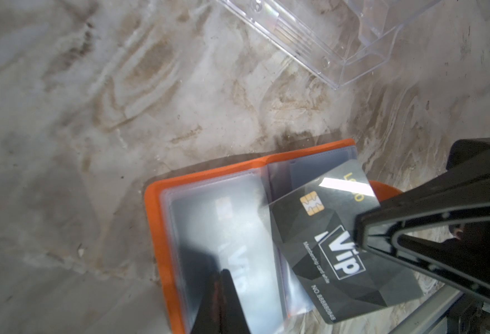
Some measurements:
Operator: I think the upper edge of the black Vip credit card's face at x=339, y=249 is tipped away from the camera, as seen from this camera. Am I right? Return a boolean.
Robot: false
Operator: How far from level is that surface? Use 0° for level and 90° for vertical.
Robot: 33 degrees
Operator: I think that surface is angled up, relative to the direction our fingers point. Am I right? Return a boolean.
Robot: true
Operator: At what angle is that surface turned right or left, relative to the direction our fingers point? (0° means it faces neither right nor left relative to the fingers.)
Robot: 10 degrees left
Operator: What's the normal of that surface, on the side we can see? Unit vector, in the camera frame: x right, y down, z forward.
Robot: [-0.03, 0.13, -0.99]
